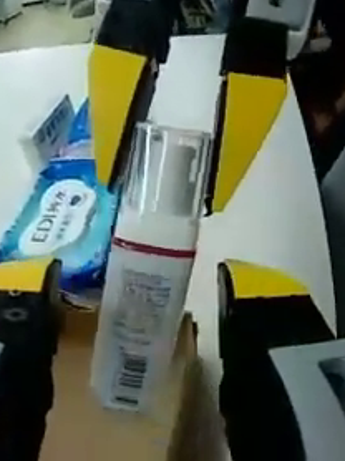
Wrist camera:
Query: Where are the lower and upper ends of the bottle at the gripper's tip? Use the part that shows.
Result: (120, 410) and (173, 125)
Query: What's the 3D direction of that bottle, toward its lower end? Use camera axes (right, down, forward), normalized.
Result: x=-0.16, y=0.96, z=0.21
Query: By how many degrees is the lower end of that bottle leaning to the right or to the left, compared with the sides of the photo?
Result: to the left by 10 degrees
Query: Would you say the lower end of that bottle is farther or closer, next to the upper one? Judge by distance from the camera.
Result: farther
